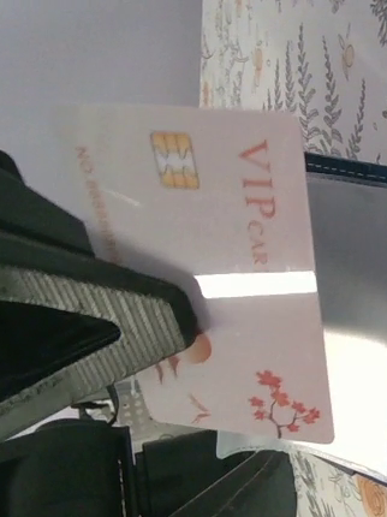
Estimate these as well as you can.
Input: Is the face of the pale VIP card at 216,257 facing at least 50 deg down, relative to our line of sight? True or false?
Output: False.
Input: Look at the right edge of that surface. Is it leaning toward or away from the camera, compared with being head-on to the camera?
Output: Toward the camera.
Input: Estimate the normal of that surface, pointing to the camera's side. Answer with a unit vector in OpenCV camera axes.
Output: [-0.51, 0.43, -0.75]
